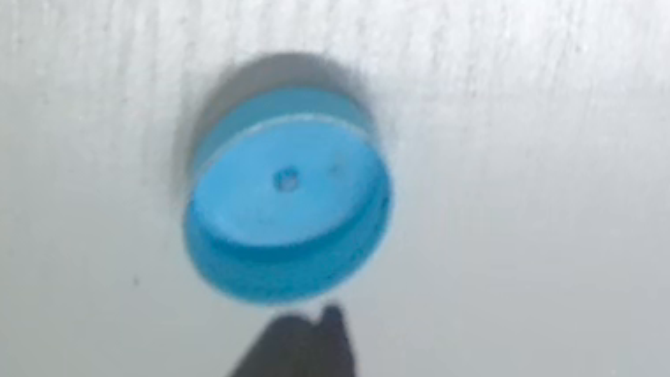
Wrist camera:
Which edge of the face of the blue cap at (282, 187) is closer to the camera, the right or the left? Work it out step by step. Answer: Normal (right, down, forward): (0.17, 0.61, -0.78)
Result: the left edge
